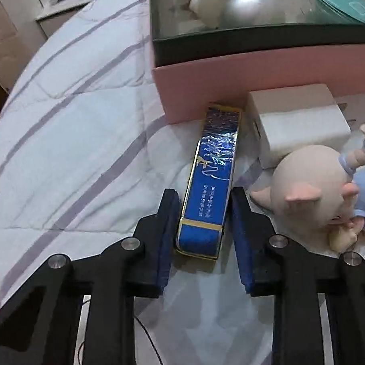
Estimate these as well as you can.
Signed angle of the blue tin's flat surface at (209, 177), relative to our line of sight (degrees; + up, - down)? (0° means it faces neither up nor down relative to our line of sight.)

20

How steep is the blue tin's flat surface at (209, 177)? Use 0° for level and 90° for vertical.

2°

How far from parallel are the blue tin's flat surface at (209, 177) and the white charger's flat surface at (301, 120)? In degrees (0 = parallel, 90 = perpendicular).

1°

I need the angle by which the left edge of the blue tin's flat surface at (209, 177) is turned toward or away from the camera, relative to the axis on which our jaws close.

3° away from the camera

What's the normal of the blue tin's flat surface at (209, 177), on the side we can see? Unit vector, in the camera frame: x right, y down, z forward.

x=-0.10, y=-0.33, z=-0.94

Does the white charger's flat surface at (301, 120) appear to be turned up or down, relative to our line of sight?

up

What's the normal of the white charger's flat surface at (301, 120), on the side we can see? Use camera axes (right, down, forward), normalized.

x=-0.11, y=-0.34, z=-0.93

